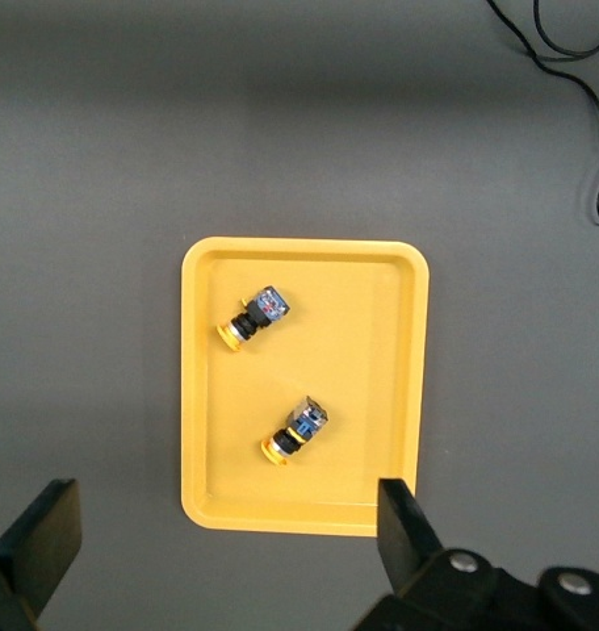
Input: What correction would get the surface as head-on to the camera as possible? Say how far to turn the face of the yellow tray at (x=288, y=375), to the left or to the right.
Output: turn it left by 1 degree
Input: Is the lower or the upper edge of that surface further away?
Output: lower
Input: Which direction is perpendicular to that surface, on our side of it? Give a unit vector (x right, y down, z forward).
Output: [0.04, 0.11, -0.99]
